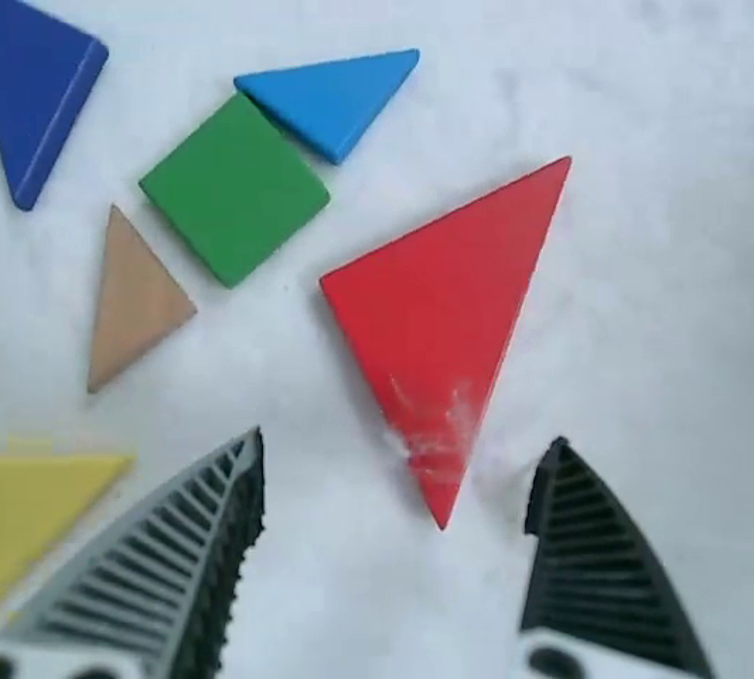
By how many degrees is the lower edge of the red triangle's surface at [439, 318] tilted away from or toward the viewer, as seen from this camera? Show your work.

Normal (right, down, forward): (0.05, 0.00, -1.00)
Result: Toward by 2 degrees.

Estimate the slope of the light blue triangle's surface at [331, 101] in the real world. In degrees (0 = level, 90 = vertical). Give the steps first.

Normal (right, down, forward): (0.08, -0.06, -0.99)
Up: (0.03, -0.02, -1.00)
Result: 4 degrees.

